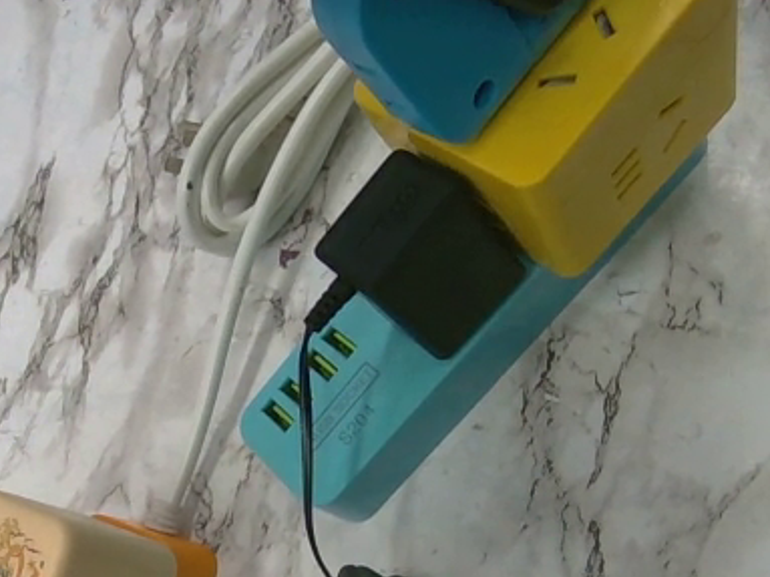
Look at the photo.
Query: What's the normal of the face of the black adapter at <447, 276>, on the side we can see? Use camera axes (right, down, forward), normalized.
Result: x=0.57, y=0.46, z=-0.68
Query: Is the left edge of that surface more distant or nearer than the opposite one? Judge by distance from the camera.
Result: Nearer
